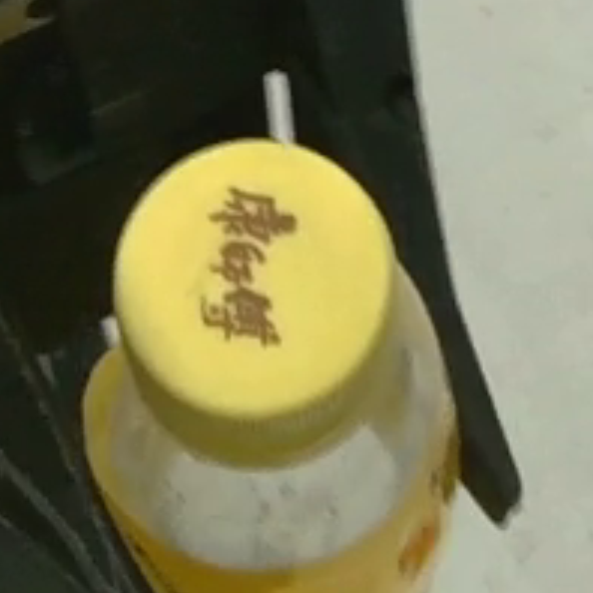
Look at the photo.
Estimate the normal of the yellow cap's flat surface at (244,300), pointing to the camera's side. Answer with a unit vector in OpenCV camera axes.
(-0.06, -0.19, -0.98)
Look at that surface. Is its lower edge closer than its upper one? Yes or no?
Yes.
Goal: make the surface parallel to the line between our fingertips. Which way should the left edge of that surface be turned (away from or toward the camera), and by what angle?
Turn it toward the camera by 3°.
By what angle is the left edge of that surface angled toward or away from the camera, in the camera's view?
Away by 6°.
